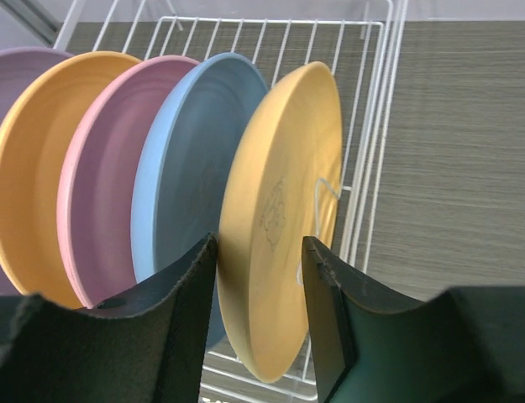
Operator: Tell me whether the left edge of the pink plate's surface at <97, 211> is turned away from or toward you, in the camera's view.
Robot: Toward me.
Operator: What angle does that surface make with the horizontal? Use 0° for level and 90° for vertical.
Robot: 88 degrees.
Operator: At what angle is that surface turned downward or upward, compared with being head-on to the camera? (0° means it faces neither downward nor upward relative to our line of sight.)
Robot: Downward by 8 degrees.
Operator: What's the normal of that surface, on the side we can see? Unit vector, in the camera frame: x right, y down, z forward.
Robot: [0.98, 0.07, -0.19]
